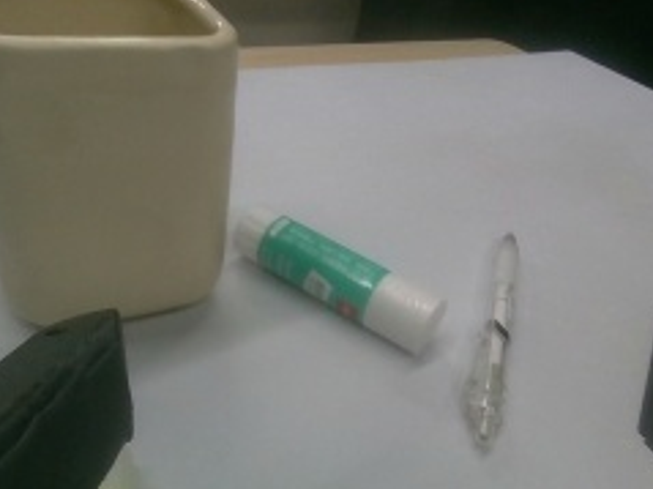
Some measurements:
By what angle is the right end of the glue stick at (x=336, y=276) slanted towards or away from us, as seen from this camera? towards us by 21 deg
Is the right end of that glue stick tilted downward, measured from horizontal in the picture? yes
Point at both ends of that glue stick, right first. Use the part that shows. (x=433, y=331) and (x=239, y=221)
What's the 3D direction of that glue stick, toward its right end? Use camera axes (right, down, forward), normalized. [0.81, 0.44, -0.39]
